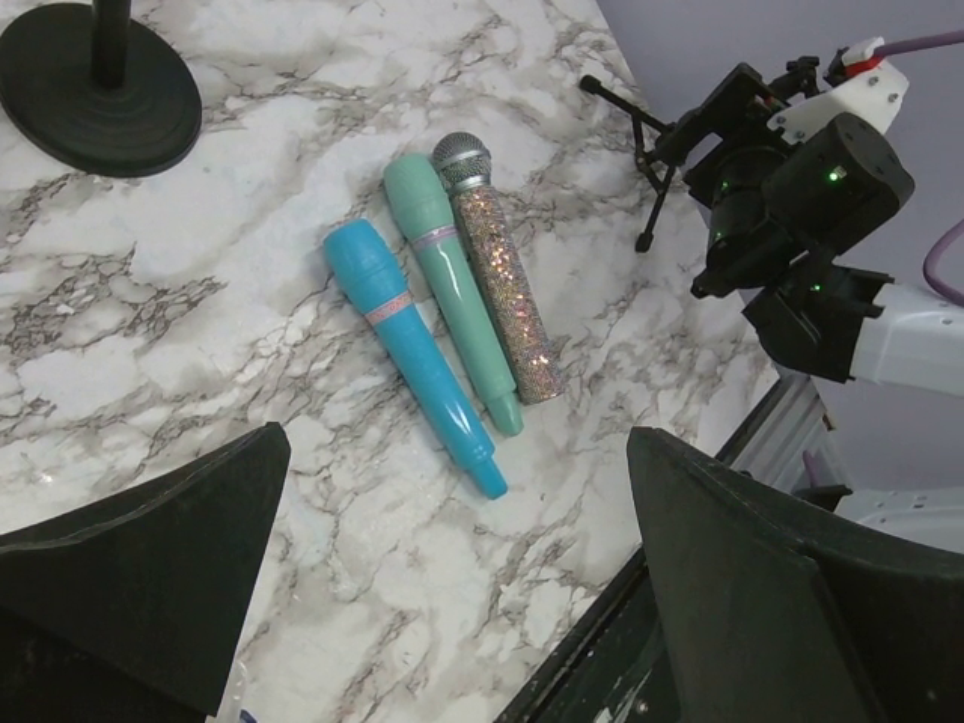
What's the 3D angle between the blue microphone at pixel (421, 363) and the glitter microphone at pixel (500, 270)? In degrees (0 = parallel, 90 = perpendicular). 14 deg.
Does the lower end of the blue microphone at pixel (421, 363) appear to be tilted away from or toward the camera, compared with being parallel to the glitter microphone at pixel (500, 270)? Away from the camera.
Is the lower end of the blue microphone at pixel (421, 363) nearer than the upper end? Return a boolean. False
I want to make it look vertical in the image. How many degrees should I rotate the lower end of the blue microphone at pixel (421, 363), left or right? Turn it 31 deg left.
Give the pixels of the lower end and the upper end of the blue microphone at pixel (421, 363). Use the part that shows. (501, 495) and (339, 228)
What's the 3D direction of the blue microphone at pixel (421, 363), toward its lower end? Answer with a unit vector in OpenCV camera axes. x=0.49, y=0.84, z=0.22
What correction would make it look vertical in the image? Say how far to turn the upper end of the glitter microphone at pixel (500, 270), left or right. Turn it 19 deg right.
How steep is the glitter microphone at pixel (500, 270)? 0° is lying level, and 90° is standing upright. 3 deg.
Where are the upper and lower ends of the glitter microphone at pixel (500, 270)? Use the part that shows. (452, 133) and (545, 399)
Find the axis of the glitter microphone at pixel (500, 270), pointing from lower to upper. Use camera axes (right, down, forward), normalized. x=-0.34, y=-0.94, z=-0.07
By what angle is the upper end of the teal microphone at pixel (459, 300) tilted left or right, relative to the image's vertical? 22 deg left.
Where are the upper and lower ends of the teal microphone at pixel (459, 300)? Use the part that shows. (401, 157) and (515, 434)
